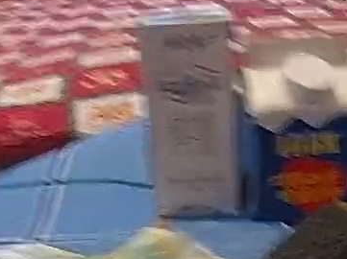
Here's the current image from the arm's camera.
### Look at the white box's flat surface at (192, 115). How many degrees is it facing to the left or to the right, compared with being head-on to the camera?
1 deg left

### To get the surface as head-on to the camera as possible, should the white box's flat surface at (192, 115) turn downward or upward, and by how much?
turn it 18 deg up

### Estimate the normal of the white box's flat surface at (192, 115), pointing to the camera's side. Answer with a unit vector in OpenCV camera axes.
x=-0.05, y=0.32, z=-0.94

